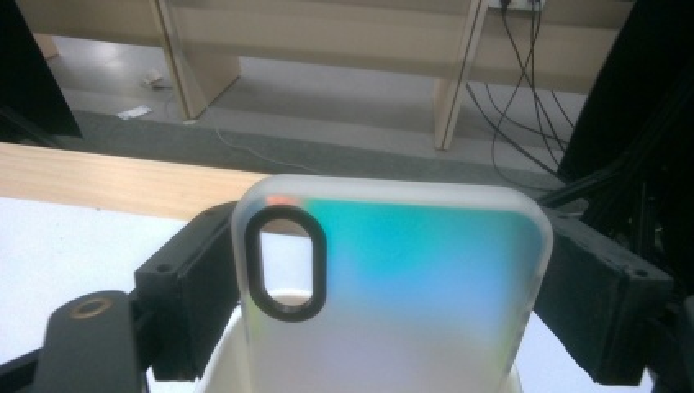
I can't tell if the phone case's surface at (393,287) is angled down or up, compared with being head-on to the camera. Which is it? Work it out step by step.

Normal (right, down, forward): [-0.01, 0.39, -0.92]
Result: Down.

